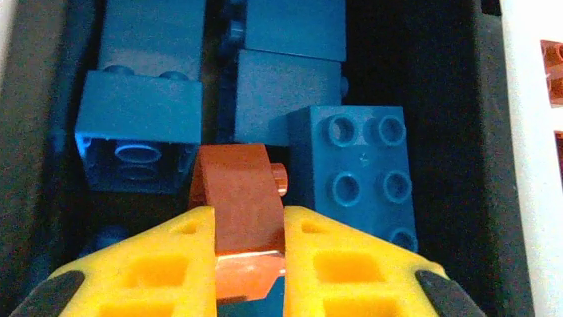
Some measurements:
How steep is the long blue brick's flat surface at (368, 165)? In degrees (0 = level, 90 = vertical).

2°

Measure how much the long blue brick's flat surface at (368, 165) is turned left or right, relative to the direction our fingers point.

right by 15°

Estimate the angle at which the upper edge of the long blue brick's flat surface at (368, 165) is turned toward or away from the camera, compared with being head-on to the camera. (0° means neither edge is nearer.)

away by 3°

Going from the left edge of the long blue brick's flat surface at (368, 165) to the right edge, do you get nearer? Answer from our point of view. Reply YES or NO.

NO

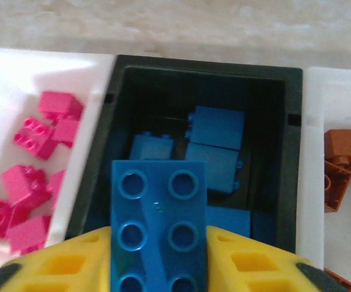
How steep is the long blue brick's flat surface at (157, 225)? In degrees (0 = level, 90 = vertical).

16°

